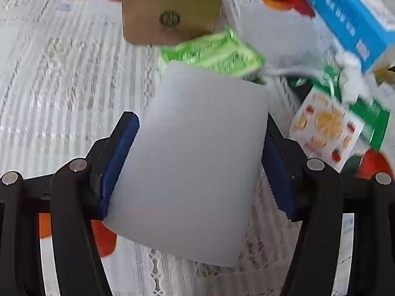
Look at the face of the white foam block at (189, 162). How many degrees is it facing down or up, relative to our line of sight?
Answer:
18 deg up.
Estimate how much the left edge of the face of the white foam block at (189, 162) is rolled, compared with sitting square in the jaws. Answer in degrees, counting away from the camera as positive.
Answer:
-5
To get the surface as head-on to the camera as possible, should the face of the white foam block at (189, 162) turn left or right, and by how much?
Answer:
Turn it 5 deg left.
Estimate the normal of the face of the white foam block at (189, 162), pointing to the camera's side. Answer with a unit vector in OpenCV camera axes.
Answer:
[0.11, -0.36, -0.93]
